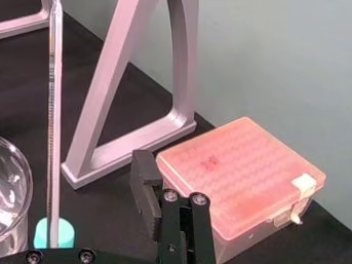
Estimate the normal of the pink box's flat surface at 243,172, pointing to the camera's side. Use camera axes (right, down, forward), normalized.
[0.19, -0.71, -0.68]
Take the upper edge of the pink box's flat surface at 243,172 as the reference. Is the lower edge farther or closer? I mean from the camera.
closer
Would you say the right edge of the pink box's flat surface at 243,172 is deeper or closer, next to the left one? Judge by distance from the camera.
deeper
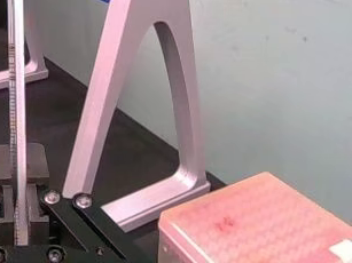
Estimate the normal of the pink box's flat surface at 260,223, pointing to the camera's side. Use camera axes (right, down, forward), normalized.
[0.11, -0.83, -0.55]
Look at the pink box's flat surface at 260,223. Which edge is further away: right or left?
the right edge
